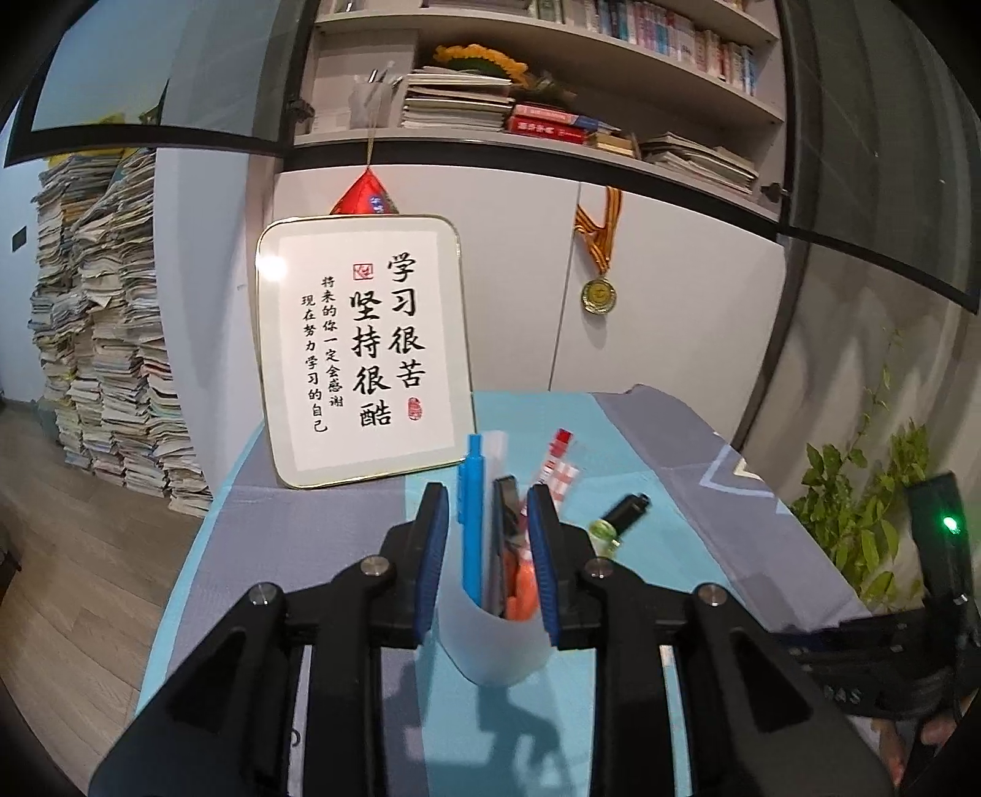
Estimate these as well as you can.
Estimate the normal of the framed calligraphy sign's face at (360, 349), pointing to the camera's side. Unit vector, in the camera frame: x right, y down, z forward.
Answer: x=0.41, y=0.04, z=-0.91
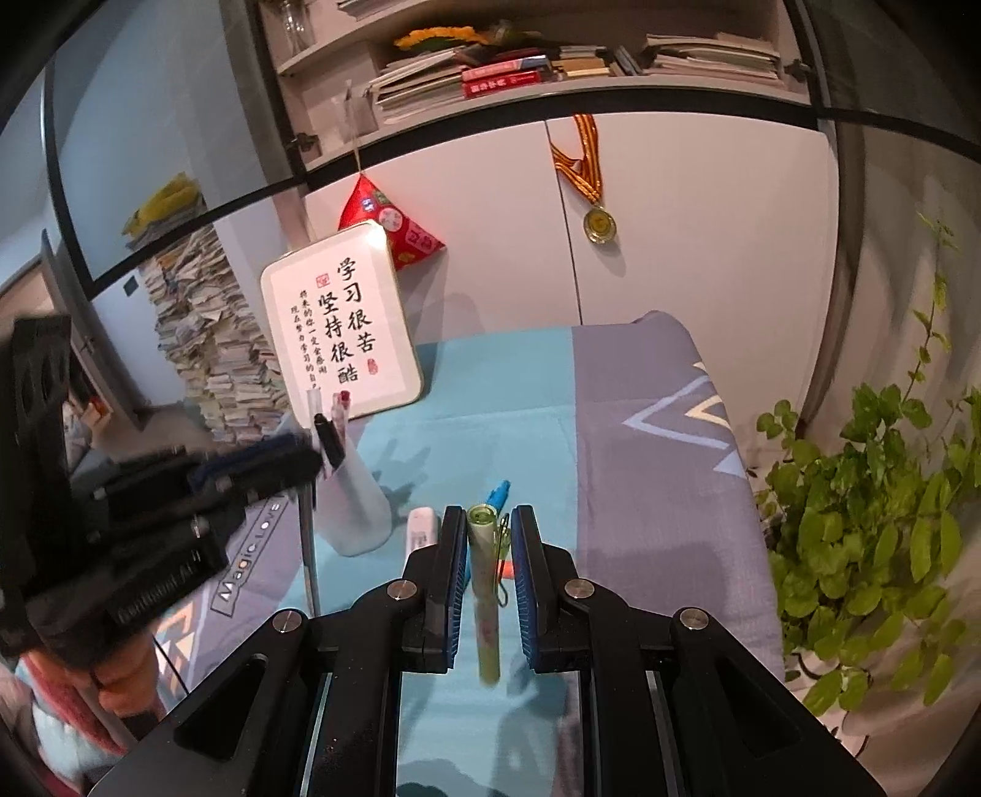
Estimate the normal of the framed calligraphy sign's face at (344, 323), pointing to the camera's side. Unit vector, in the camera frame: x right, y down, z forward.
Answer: x=-0.02, y=0.19, z=-0.98
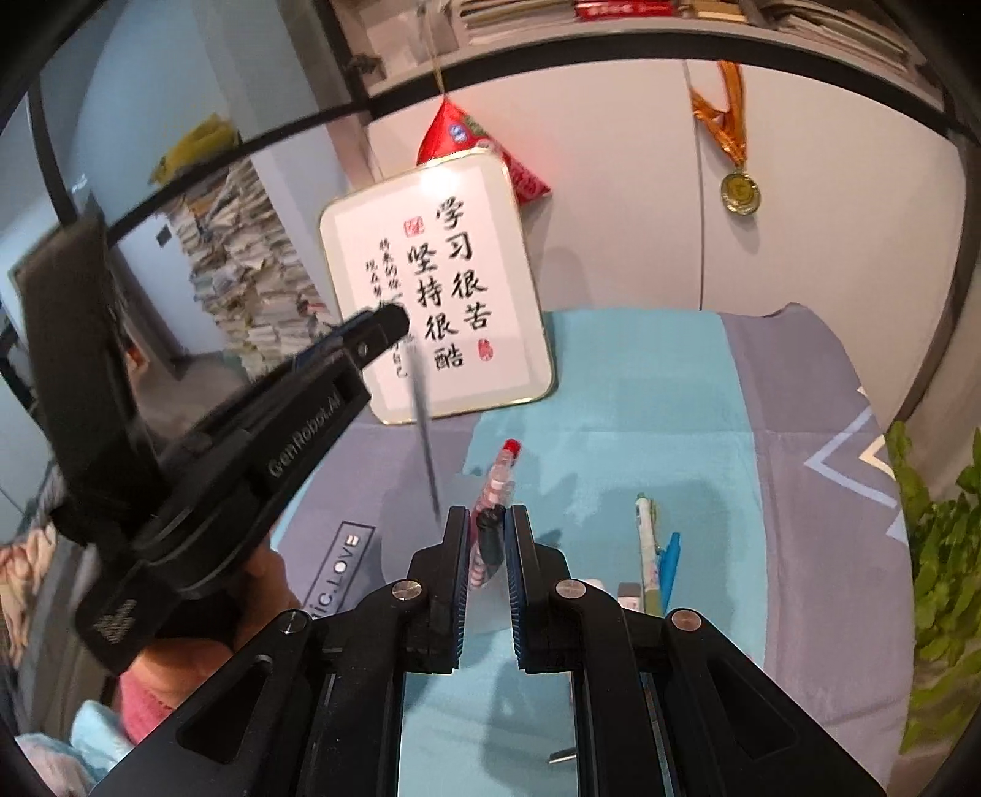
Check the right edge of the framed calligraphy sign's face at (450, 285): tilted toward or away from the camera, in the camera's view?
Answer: Toward
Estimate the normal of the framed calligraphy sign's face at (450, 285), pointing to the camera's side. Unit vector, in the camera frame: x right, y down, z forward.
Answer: x=-0.13, y=0.33, z=-0.93
